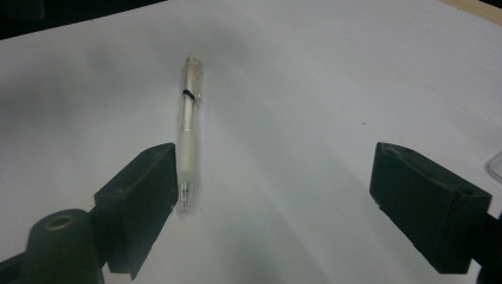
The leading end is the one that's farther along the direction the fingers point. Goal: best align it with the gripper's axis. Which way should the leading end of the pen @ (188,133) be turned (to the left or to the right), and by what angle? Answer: turn it right by 7°
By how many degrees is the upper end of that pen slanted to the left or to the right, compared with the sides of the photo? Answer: right by 4°
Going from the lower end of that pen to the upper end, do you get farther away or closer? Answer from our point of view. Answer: farther away
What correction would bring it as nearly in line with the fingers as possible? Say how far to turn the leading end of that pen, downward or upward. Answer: turn it down by 36°
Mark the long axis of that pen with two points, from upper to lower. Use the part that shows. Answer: (193,53) and (183,212)
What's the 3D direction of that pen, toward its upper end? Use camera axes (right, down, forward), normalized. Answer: x=-0.09, y=-0.80, z=0.59
